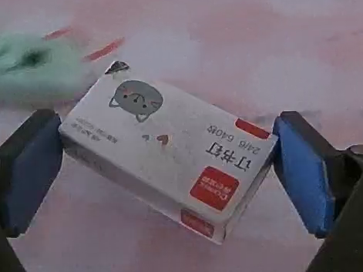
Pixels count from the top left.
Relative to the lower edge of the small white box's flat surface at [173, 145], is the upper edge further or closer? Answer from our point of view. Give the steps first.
Normal (right, down, forward): [0.00, -0.48, -0.88]
Result: further
